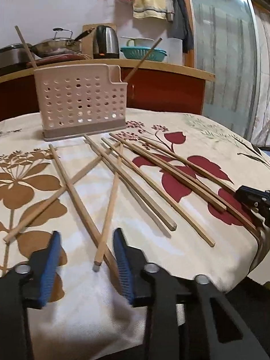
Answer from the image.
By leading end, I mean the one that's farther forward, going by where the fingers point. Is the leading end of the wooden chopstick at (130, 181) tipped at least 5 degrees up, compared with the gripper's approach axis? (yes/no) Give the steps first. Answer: Ends: upper (83, 136); lower (175, 230)
Axis, lower to upper (right, down, forward): x=-0.55, y=-0.53, z=0.64
Fingers: x=-0.28, y=-0.20, z=0.94
Result: yes
